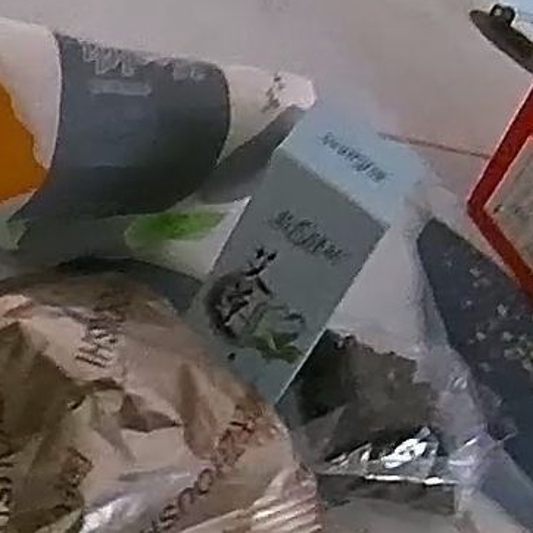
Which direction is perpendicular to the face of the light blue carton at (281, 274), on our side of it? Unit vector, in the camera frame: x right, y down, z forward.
(-0.29, 0.33, -0.90)

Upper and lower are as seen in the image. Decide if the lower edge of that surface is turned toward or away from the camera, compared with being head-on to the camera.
Away.

